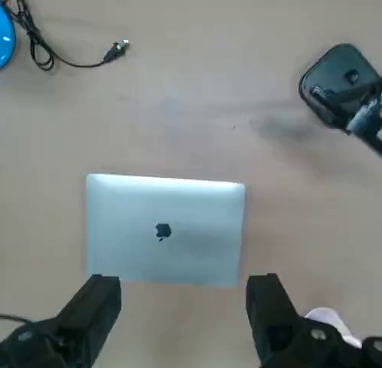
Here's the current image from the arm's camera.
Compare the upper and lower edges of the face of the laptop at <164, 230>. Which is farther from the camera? Lower.
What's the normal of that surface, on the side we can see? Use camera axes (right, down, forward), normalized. x=-0.06, y=0.15, z=-0.99
